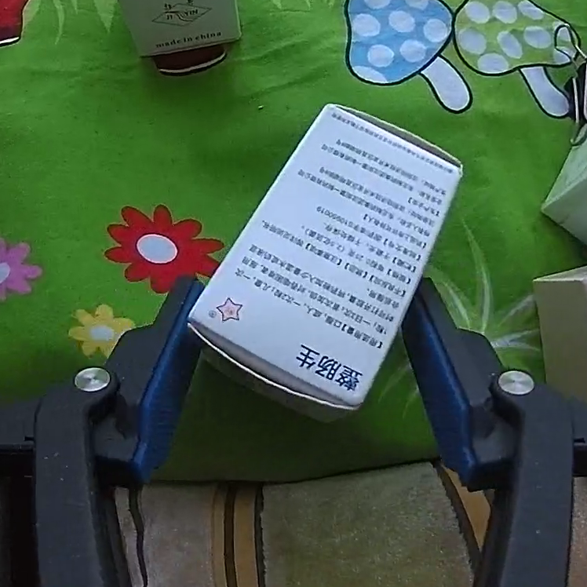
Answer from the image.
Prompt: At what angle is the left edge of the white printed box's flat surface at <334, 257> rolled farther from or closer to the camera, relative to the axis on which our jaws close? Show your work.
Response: Normal (right, down, forward): (0.06, -0.26, -0.96)
Line between the fingertips: (1.00, 0.00, 0.00)
Result: closer by 4 degrees

